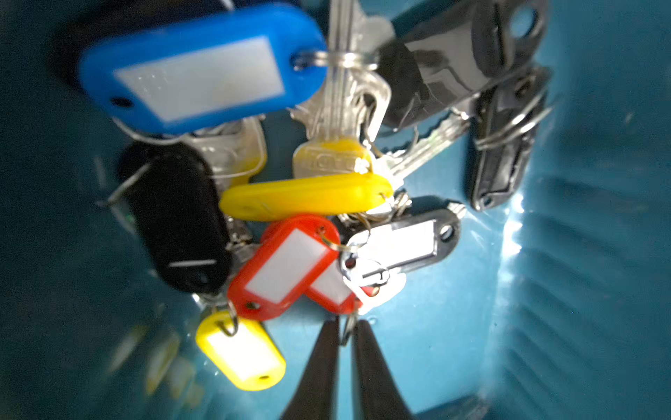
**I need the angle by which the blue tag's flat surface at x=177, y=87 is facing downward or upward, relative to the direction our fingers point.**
down by 34°

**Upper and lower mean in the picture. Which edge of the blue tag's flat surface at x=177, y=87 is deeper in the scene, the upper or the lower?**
lower

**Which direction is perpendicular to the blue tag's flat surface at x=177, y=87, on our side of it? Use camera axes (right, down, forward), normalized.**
[0.21, 0.86, -0.46]

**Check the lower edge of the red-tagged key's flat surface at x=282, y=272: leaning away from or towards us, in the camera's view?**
away

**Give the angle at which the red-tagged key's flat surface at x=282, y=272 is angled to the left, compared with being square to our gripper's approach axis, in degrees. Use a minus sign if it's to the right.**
-9

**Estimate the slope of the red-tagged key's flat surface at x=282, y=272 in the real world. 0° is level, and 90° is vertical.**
4°

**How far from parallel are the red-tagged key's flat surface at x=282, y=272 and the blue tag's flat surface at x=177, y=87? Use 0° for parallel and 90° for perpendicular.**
34°

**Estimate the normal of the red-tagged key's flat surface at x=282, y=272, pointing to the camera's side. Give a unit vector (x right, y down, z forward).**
[0.14, 0.46, -0.87]

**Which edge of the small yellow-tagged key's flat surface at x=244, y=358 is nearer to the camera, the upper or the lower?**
upper

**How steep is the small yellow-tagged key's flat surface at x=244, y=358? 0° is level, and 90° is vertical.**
2°

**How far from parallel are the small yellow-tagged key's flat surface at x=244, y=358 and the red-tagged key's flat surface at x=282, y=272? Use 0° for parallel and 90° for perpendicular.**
4°

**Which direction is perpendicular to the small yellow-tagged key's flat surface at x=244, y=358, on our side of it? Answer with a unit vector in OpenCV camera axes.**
[0.19, 0.42, -0.89]

